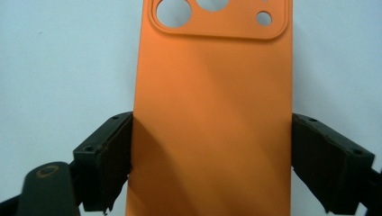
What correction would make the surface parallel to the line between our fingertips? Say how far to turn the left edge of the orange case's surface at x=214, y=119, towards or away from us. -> 0 deg.
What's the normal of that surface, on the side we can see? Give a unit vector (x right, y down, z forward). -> x=0.00, y=-0.09, z=-1.00
